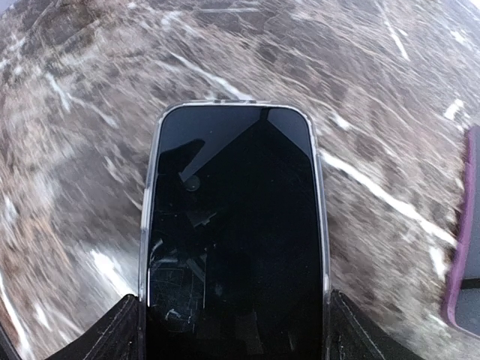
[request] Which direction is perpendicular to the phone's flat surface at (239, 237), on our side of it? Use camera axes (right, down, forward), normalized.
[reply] (0.04, -0.36, -0.93)
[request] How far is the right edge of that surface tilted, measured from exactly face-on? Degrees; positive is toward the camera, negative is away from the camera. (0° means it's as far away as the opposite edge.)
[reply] -3
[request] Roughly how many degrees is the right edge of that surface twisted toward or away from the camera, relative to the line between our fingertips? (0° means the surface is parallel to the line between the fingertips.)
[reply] Away by 2°
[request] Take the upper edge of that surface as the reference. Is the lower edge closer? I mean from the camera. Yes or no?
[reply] Yes
